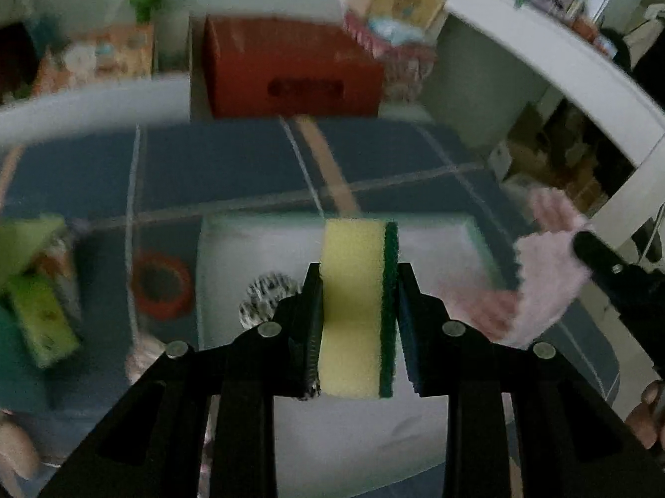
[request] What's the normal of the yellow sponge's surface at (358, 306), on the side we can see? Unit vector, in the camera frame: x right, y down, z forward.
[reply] (-0.17, -0.18, -0.97)
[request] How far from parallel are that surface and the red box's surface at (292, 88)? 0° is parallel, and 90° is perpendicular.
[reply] 64 degrees.
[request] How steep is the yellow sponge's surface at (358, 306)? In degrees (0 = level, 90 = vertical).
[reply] 33 degrees.
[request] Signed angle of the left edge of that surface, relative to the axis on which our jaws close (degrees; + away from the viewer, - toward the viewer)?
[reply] 6
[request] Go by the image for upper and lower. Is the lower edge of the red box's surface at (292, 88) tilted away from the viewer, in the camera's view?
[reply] Yes.
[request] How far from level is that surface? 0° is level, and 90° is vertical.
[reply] 69 degrees.
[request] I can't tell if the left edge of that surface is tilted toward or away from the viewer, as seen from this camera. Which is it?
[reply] Toward the viewer.
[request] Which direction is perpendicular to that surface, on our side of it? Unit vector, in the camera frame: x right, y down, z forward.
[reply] (0.50, 0.57, -0.65)
